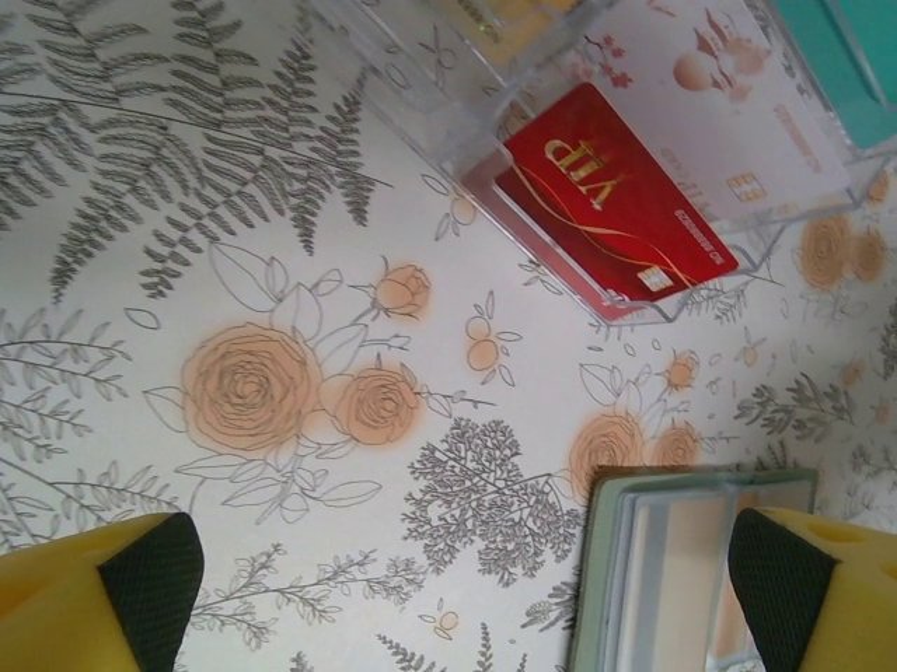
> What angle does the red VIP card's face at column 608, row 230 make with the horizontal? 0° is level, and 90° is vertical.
62°.
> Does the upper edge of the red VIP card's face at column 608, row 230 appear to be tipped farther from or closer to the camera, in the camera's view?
Closer.
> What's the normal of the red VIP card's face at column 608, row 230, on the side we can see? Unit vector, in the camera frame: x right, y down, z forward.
[-0.29, 0.76, -0.58]
